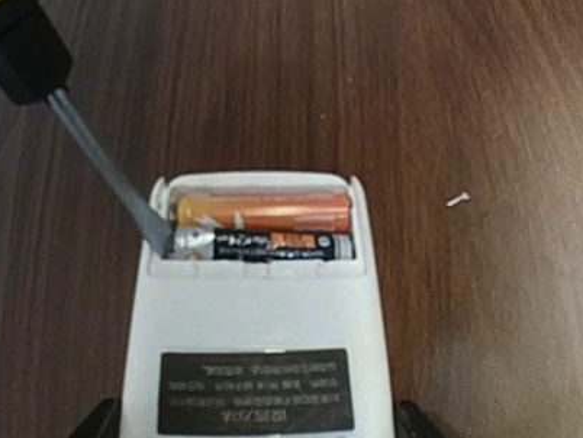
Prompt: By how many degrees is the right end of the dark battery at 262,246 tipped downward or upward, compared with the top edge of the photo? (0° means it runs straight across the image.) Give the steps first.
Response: Ends: right 353,248; left 171,241
Result: Down by 2°

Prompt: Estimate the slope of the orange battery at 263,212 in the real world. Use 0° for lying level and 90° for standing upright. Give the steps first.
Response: Ends: right 350,214; left 177,211
Axis, left to right (right, down, forward): x=1.00, y=0.02, z=0.02
Up: x=-0.33, y=-0.33, z=-0.89
Result: 21°

